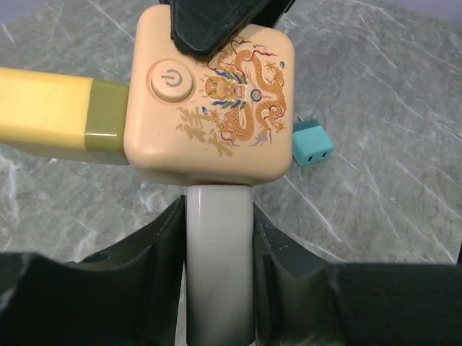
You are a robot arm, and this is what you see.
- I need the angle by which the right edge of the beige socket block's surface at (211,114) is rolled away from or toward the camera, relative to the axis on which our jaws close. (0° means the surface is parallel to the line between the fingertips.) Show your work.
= Normal (right, down, forward): [0.17, -0.12, -0.98]
Line between the fingertips: [1.00, 0.01, 0.00]
Result: away from the camera by 10 degrees
